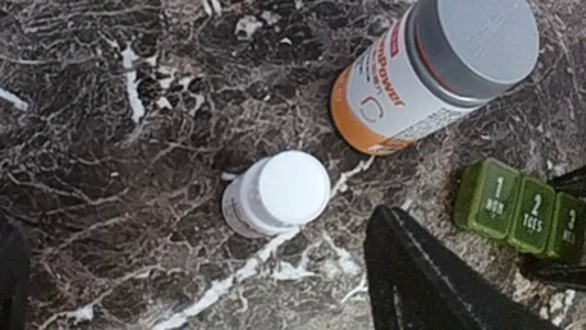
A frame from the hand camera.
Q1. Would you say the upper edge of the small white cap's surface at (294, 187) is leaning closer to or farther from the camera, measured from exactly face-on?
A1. Farther from the camera

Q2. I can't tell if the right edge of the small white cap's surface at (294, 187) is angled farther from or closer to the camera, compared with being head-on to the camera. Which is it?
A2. Farther from the camera

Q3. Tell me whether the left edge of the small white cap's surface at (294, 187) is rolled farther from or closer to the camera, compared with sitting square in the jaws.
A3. Closer to the camera

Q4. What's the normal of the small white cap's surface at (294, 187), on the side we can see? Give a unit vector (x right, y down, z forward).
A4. (0.32, -0.18, -0.93)

